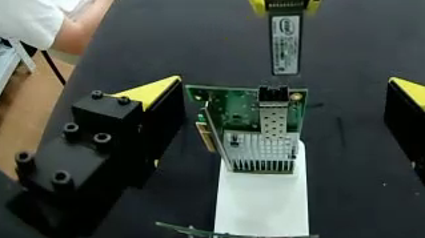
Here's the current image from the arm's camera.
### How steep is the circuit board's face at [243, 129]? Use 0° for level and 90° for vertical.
85°

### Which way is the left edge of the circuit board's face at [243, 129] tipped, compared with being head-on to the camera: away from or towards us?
Away

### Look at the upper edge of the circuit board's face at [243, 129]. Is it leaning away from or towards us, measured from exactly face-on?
Towards

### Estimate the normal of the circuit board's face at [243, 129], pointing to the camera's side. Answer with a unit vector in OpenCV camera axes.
[-0.20, 0.84, -0.51]

